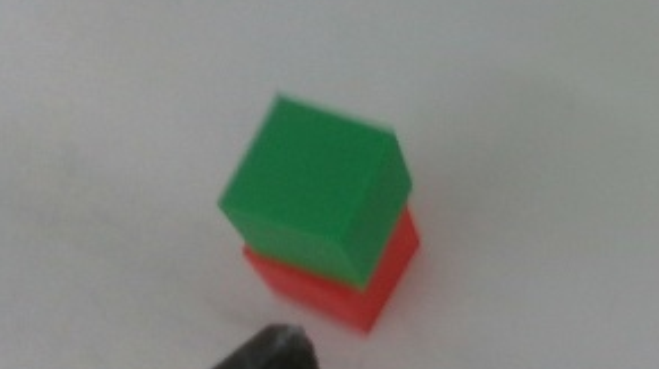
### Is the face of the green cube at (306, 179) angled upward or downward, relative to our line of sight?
Up

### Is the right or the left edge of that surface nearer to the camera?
Right

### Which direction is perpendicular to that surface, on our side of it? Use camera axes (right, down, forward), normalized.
x=-0.18, y=-0.40, z=-0.90

